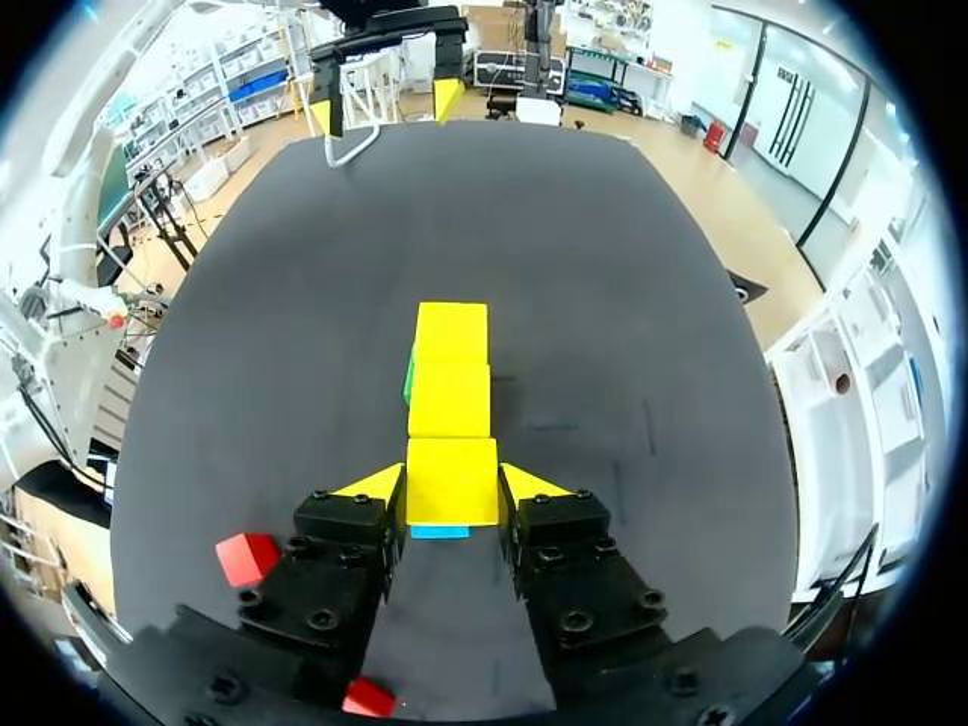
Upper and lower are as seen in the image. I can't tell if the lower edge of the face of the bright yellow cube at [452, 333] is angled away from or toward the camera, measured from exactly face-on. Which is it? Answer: Toward.
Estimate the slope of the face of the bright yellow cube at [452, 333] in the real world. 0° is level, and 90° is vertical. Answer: 2 degrees.
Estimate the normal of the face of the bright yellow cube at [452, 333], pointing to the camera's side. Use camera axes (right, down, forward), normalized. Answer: (0.05, -0.44, -0.90)
